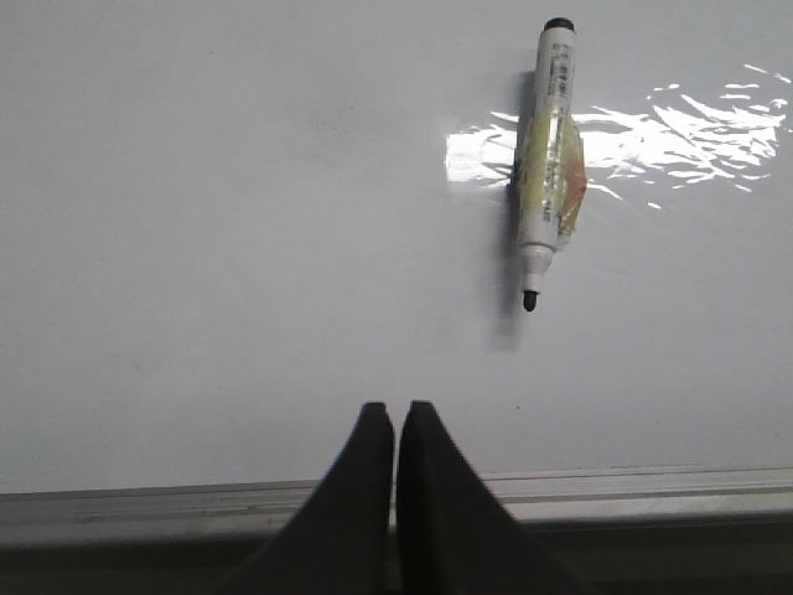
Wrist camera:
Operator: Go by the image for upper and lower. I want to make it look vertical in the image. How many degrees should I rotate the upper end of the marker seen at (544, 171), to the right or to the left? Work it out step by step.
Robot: Ends: upper (560, 17); lower (530, 310)
Result: Turn it 6° left.
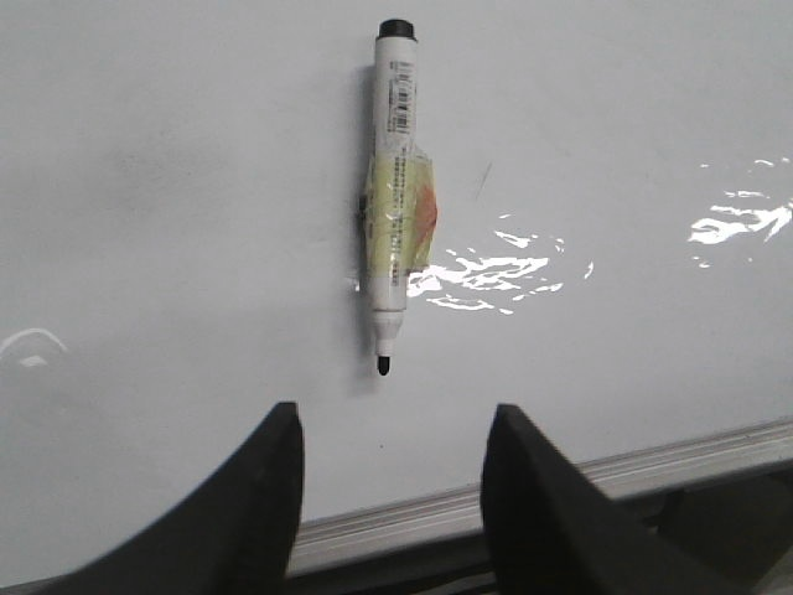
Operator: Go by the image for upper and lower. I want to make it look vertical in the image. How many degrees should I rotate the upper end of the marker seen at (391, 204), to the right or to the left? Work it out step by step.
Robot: Ends: upper (397, 20); lower (385, 375)
Result: Turn it 2° left.
